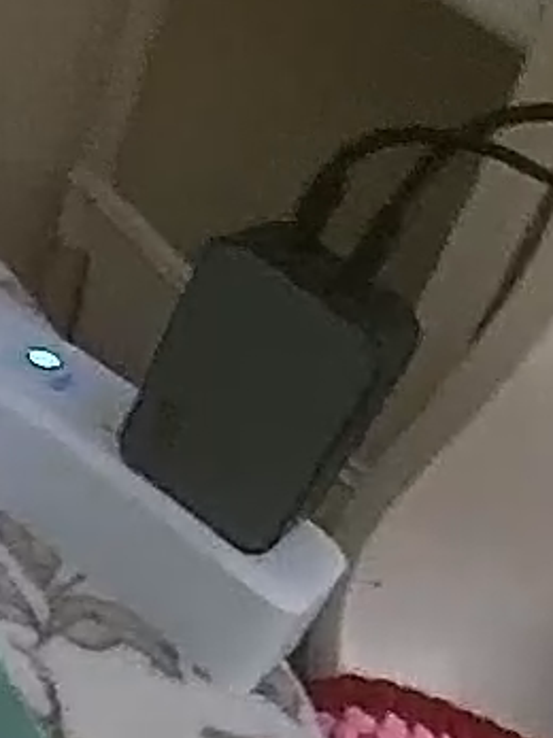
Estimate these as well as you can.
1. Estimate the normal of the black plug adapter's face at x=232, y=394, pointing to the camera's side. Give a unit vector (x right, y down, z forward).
x=-0.29, y=0.26, z=-0.92
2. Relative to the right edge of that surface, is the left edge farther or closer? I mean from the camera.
farther
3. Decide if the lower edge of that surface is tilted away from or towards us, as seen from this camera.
away
